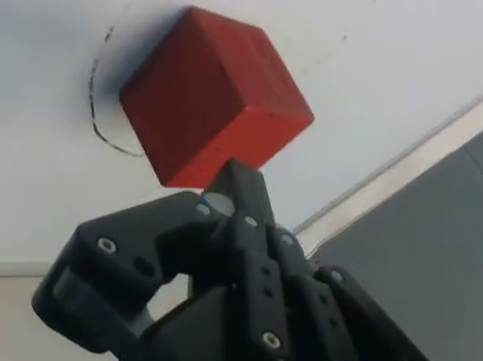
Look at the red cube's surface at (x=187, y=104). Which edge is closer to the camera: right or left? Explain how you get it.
Normal (right, down, forward): (-0.61, -0.02, -0.79)
Result: Right.
